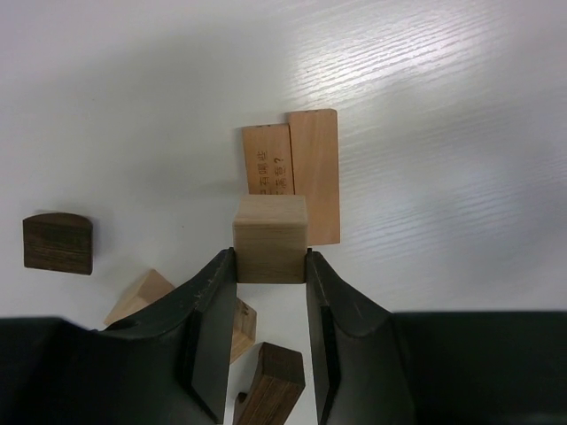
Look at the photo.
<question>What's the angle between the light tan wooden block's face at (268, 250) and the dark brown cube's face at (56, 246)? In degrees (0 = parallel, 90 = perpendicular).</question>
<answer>7 degrees</answer>
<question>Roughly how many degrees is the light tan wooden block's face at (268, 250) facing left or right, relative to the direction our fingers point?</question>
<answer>3 degrees left</answer>
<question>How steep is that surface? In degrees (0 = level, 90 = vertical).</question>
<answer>5 degrees</answer>
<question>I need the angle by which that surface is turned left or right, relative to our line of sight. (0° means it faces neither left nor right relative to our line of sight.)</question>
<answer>6 degrees left</answer>
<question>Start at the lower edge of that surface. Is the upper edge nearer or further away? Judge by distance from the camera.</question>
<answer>nearer</answer>
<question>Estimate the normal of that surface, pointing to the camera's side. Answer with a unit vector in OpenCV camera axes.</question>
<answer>[-0.05, 0.32, -0.95]</answer>
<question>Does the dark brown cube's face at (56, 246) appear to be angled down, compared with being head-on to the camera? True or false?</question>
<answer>true</answer>
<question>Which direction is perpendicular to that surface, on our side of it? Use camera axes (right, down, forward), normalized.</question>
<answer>[0.07, 0.32, -0.94]</answer>
